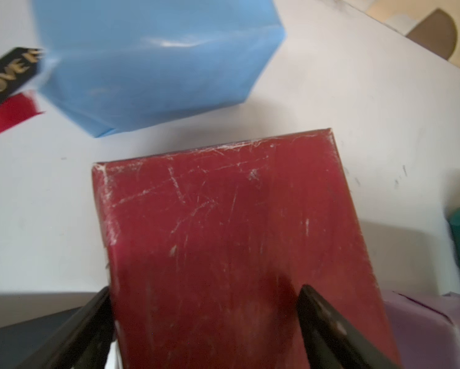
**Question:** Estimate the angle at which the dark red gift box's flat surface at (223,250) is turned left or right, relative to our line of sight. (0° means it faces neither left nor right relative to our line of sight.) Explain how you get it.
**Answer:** Normal (right, down, forward): x=0.37, y=-0.11, z=-0.92
Result: 20° right

